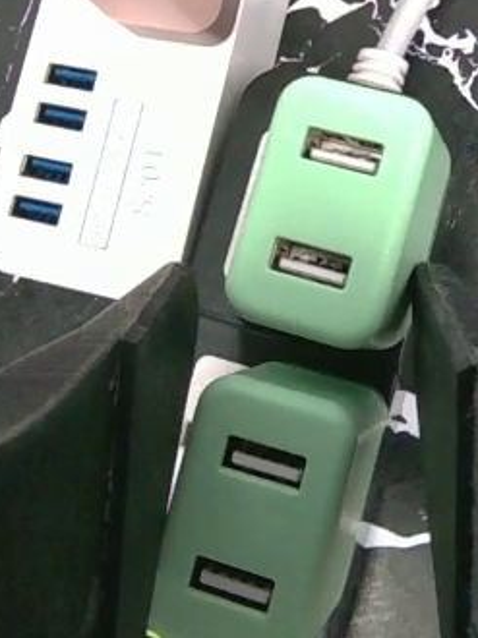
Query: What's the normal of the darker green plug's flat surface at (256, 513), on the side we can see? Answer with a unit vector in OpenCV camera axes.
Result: x=-0.22, y=0.02, z=-0.98
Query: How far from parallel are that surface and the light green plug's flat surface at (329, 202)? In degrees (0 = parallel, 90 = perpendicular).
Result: 3°
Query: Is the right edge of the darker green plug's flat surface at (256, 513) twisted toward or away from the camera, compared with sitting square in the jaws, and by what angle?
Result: 6° toward
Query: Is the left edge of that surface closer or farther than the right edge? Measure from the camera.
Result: farther
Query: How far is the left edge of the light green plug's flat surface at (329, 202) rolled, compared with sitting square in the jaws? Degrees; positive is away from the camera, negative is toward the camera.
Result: 7
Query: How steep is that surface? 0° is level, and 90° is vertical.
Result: 4°
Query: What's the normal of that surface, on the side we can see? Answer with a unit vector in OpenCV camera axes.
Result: x=-0.22, y=-0.03, z=-0.97
